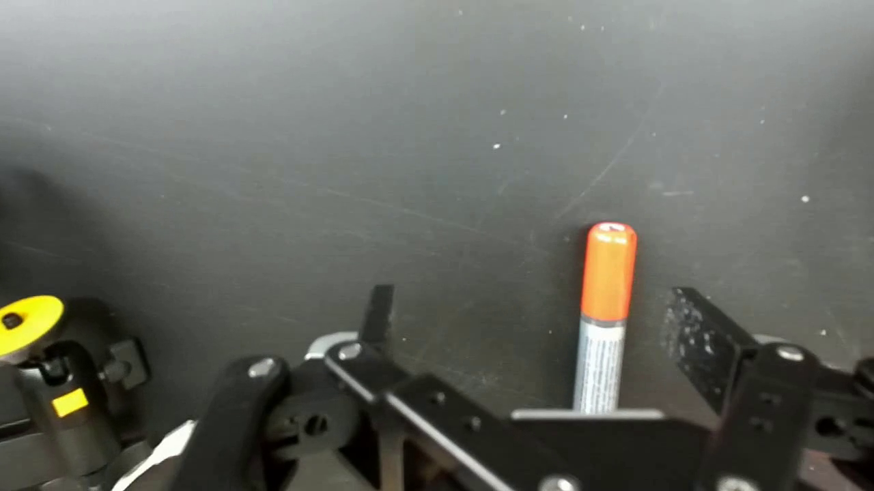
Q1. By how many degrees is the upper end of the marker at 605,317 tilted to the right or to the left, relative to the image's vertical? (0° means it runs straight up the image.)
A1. 6° right

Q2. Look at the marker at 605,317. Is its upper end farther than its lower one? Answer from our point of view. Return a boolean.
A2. false

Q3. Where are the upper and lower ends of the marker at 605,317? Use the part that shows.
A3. 615,222 and 594,415

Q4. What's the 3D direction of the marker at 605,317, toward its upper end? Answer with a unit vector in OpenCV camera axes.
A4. (0.01, -0.96, -0.27)

